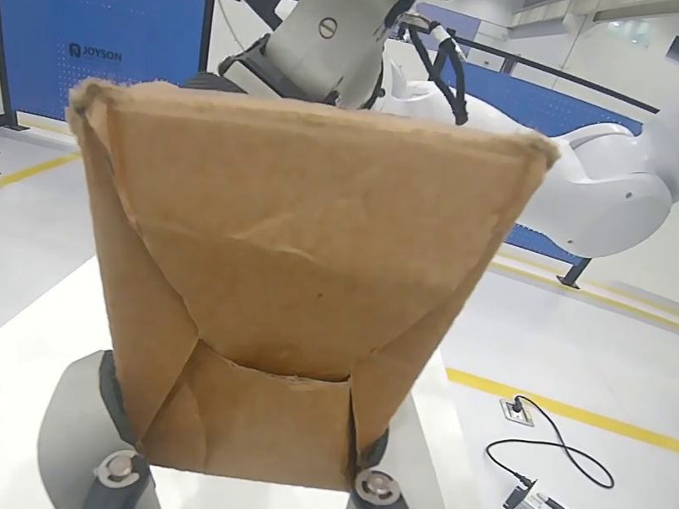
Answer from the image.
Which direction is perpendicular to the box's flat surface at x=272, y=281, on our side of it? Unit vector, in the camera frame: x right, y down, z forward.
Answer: [0.11, 0.36, -0.93]
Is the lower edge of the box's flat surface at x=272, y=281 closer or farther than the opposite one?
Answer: Farther
